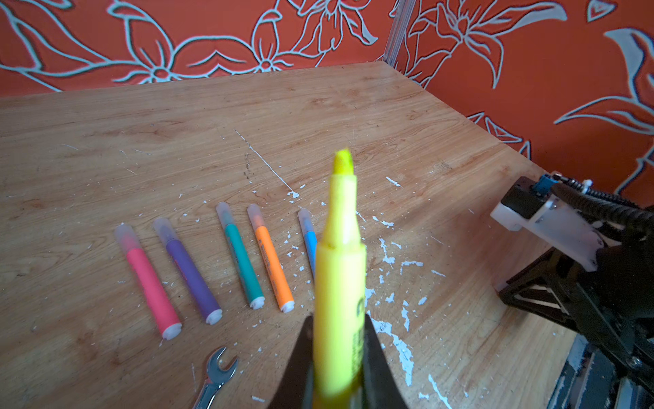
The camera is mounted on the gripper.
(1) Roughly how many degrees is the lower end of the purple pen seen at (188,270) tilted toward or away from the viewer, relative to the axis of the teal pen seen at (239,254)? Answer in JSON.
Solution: {"direction": "toward", "degrees": 1}
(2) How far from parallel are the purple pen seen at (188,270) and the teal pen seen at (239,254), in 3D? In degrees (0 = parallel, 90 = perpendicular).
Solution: 13°
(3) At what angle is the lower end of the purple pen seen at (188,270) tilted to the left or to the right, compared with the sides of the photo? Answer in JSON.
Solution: {"direction": "right", "degrees": 30}
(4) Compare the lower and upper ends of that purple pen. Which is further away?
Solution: the upper end
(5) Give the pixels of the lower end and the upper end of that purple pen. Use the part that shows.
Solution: (217,321) and (158,218)
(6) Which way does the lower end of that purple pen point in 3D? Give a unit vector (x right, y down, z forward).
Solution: x=0.68, y=0.63, z=-0.37
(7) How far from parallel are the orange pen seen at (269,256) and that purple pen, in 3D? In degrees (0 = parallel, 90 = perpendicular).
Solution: 17°
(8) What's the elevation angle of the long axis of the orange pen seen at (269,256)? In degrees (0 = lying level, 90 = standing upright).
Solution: 0°
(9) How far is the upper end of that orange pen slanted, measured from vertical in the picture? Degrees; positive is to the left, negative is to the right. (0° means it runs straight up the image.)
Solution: 19
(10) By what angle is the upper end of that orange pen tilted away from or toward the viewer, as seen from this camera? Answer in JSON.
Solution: {"direction": "away", "degrees": 27}
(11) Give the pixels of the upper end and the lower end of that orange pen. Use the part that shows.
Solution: (252,204) and (288,311)
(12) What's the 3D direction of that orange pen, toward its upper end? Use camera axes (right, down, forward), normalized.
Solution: x=-0.44, y=-0.74, z=0.51
